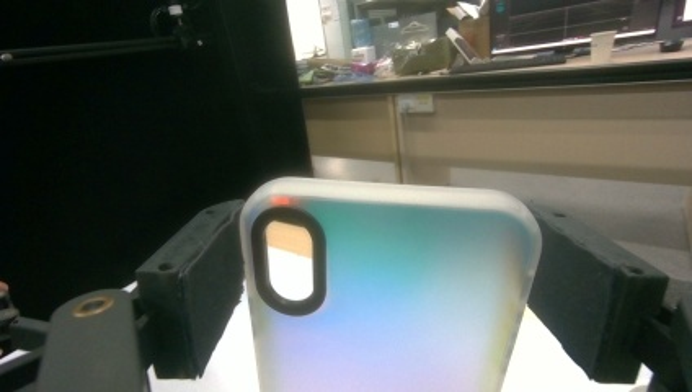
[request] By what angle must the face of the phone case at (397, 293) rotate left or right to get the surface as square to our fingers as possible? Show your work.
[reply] Normal (right, down, forward): x=-0.08, y=0.32, z=-0.94
Fingers: x=0.00, y=-0.31, z=0.95
Result: turn it 5° right
